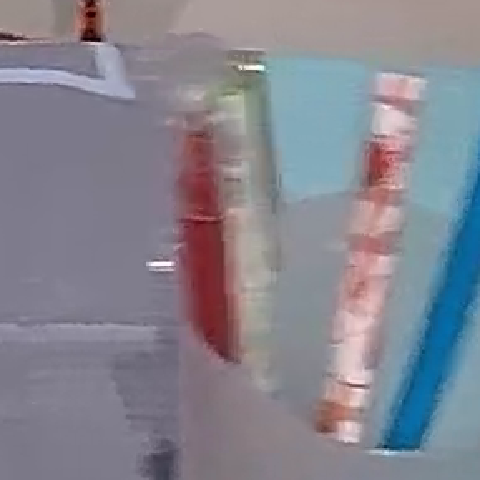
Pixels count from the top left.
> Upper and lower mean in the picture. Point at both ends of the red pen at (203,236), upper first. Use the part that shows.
(194,110) and (212,363)
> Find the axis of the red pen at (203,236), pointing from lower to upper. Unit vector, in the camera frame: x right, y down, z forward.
x=-0.04, y=-0.85, z=-0.53
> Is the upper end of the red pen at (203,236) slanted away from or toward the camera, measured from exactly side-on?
toward the camera
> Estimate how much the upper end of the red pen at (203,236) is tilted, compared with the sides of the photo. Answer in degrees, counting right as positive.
-4
